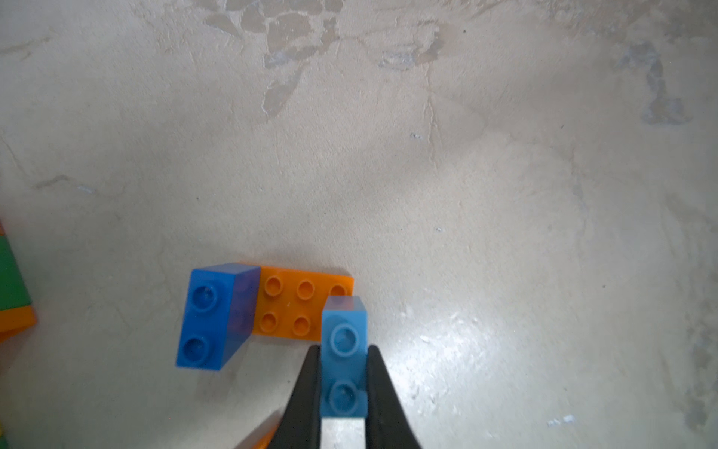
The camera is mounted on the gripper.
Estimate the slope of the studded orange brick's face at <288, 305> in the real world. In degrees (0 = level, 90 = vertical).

4°

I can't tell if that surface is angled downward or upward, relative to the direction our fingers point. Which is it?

Up

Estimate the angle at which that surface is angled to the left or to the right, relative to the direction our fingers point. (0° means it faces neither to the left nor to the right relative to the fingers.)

Left by 1°

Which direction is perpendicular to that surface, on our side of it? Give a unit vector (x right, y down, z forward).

x=0.02, y=-0.11, z=-0.99

